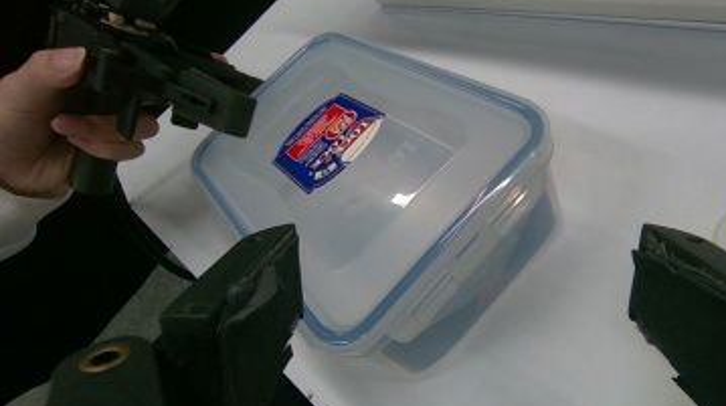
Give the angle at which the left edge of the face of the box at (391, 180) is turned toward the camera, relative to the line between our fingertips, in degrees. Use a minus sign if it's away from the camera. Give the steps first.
Normal (right, down, forward): [-0.50, -0.54, -0.68]
Line between the fingertips: [0.99, 0.00, -0.14]
Result: -23
